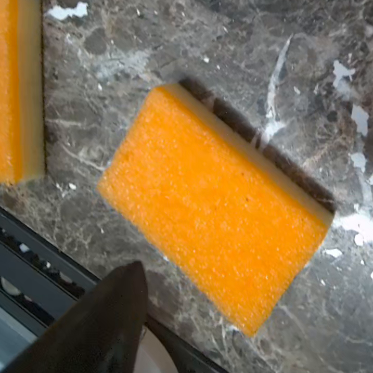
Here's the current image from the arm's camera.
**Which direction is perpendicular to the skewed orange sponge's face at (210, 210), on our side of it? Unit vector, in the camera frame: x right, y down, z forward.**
x=-0.50, y=0.24, z=-0.83

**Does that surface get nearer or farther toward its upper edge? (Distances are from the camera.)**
Nearer

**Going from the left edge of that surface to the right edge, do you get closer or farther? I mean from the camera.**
Closer

